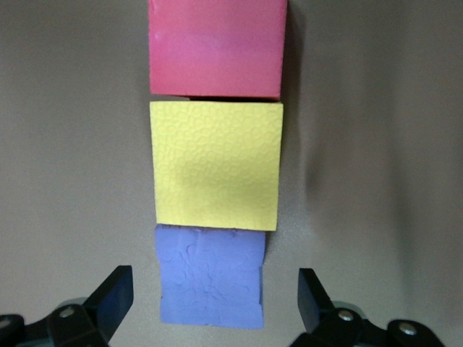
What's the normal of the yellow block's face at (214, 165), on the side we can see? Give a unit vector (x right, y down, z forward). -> [-0.12, 0.22, -0.97]
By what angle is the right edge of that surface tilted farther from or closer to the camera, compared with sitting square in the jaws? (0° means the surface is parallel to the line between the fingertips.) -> 6° closer
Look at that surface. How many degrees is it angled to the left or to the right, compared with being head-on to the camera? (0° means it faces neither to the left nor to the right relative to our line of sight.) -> 10° left
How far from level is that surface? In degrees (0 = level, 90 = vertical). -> 5°
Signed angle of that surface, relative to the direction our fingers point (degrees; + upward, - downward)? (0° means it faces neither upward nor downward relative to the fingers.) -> -8
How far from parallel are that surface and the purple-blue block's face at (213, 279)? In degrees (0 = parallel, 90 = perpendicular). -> 2°
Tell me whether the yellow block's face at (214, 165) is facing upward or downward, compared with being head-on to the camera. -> down
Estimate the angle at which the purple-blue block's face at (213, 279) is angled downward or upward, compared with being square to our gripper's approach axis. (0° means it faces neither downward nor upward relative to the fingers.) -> 8° down
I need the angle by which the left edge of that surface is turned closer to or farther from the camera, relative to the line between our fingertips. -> 5° farther
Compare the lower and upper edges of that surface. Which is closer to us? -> upper
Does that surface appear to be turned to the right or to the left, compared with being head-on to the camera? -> left
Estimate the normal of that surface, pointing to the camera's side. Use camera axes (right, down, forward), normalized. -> [-0.09, 0.21, -0.97]
